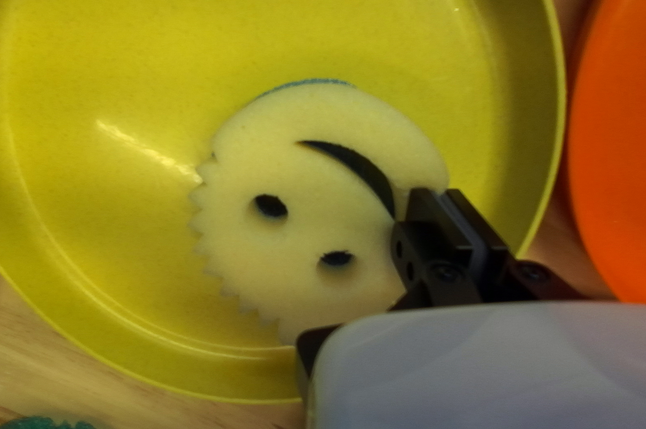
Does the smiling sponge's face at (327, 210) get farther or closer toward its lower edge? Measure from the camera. Farther.
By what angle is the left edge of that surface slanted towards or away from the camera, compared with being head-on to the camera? 5 deg away from the camera.
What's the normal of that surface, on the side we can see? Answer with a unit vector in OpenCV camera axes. (-0.09, 0.45, -0.89)
